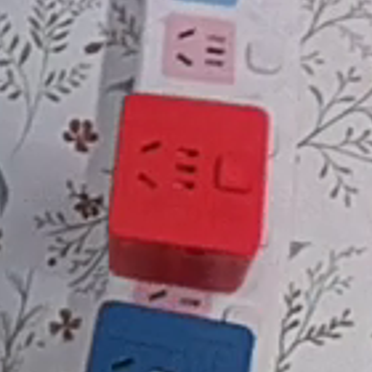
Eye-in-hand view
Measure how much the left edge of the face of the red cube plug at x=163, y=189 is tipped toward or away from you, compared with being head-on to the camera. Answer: 2 degrees toward
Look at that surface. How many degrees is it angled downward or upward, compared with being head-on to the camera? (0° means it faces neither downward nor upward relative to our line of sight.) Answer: 19 degrees up
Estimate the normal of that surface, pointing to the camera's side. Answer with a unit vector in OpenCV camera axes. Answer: x=0.06, y=-0.34, z=-0.94
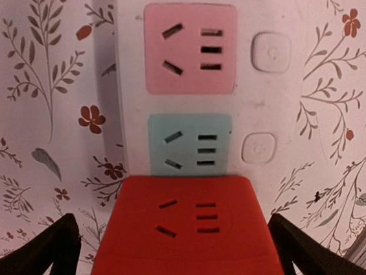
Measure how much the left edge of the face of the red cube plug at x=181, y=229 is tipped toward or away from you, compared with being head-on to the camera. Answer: 2 degrees toward
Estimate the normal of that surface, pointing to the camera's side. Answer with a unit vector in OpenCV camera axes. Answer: x=0.02, y=-0.88, z=-0.47
